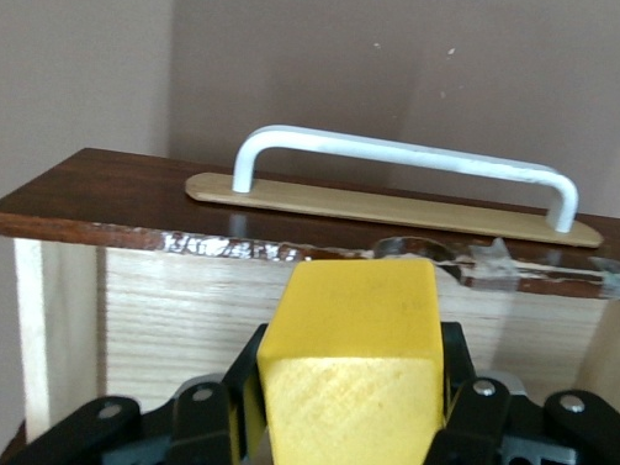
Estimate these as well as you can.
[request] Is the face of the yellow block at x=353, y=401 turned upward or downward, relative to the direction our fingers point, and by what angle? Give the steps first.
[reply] Normal (right, down, forward): (-0.17, 0.42, -0.89)
Fingers: (0.15, -0.24, 0.96)
Result: down by 11°
